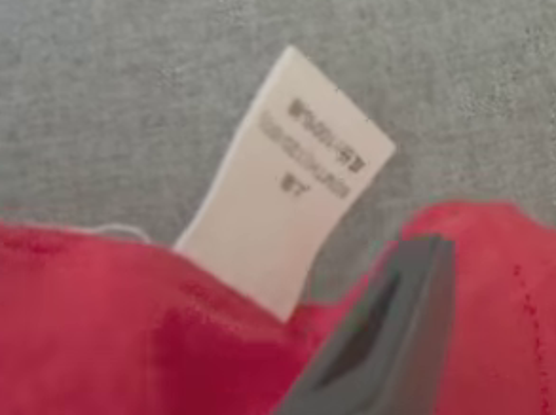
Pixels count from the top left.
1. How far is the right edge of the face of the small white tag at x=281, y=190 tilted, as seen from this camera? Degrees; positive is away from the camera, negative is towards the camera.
-14
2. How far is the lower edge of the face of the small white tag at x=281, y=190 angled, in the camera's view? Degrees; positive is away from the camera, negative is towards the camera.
-25
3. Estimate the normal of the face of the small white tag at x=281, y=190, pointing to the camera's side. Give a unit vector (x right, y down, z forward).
(-0.23, -0.39, -0.89)
